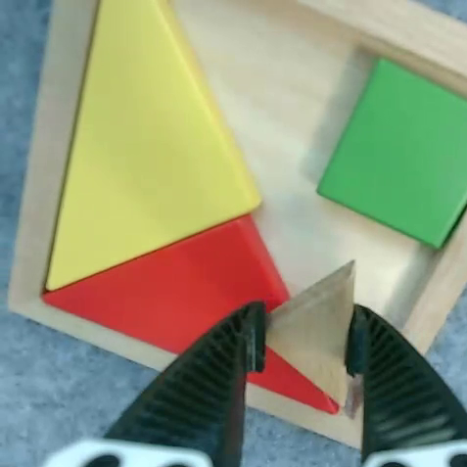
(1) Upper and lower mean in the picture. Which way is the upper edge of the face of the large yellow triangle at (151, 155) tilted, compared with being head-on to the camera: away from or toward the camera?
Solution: Toward the camera
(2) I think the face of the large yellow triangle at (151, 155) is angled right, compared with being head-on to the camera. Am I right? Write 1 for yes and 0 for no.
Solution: 0
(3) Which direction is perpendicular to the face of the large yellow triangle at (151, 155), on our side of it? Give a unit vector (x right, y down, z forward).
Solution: x=-0.29, y=0.32, z=-0.90
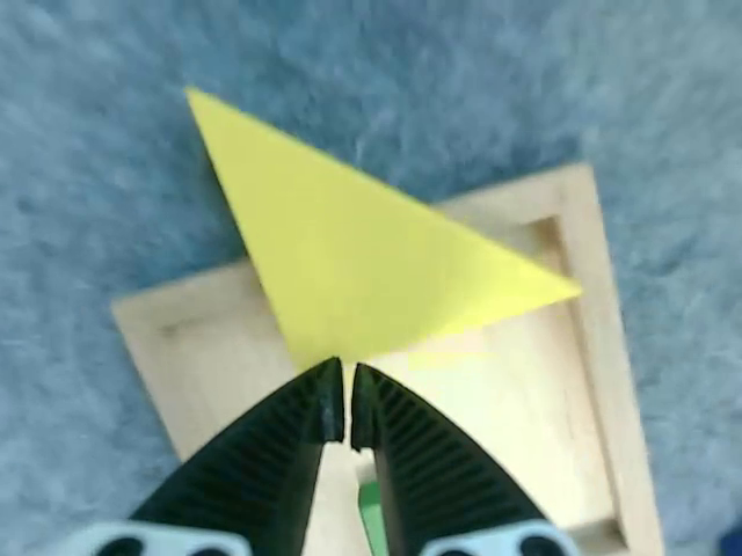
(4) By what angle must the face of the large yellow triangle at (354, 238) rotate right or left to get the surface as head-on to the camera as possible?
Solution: Turn it right by 6°
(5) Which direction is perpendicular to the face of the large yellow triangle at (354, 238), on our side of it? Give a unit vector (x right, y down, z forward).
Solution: x=-0.08, y=0.23, z=-0.97
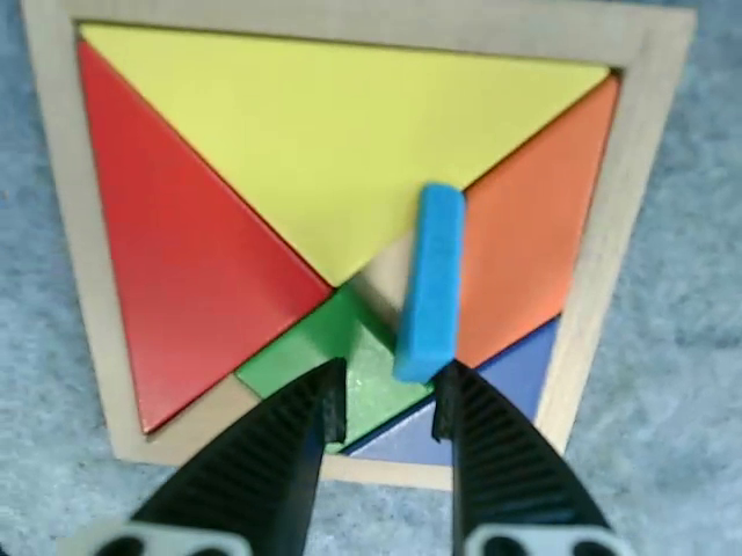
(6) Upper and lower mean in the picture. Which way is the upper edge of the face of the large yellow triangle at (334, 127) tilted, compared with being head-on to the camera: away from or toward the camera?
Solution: Toward the camera
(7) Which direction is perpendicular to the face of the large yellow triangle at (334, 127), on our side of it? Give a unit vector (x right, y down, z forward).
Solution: x=-0.06, y=0.43, z=-0.90
